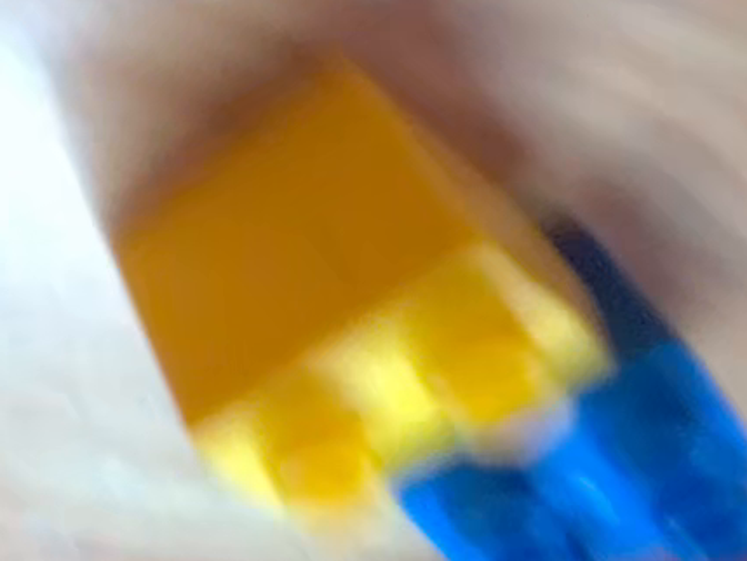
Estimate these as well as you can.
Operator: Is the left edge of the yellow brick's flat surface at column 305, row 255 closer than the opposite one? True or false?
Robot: False
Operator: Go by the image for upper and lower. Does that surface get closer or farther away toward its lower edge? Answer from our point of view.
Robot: Closer
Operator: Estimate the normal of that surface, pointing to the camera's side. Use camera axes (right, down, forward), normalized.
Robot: (-0.47, -0.40, -0.79)
